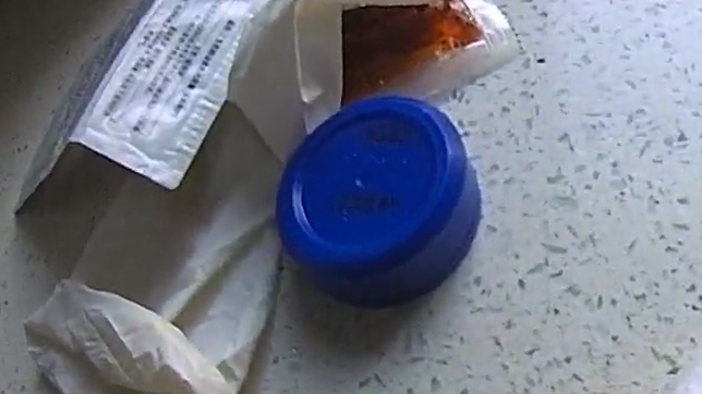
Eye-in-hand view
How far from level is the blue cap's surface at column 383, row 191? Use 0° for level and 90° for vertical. 1°
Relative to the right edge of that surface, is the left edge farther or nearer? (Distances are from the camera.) Farther
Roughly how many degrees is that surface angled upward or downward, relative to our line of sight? Upward by 30°
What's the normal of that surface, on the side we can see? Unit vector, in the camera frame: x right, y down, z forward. [-0.36, -0.47, -0.80]
